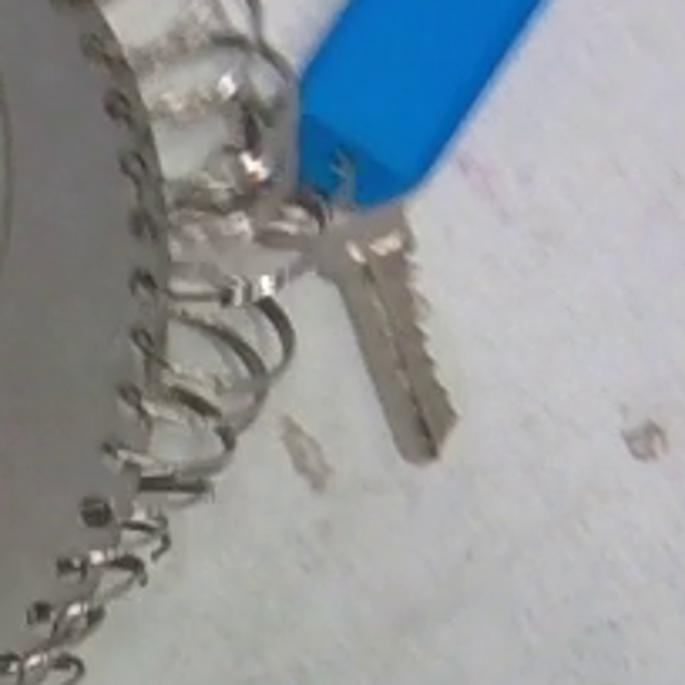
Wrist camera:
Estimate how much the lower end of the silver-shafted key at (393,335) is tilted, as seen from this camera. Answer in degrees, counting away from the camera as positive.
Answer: 2
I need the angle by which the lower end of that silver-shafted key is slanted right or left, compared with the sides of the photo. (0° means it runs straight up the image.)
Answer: 17° right
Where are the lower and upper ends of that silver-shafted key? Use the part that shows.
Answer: (432,461) and (354,209)
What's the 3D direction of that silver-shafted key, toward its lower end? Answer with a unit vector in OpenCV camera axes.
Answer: [0.32, 0.95, 0.03]
